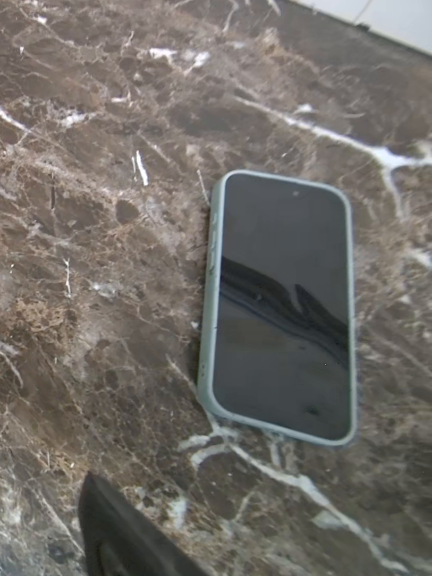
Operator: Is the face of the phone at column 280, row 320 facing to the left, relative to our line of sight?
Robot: No.
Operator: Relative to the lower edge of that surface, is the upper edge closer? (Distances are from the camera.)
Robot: No.
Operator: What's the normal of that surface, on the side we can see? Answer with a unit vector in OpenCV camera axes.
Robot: x=0.56, y=-0.30, z=-0.78
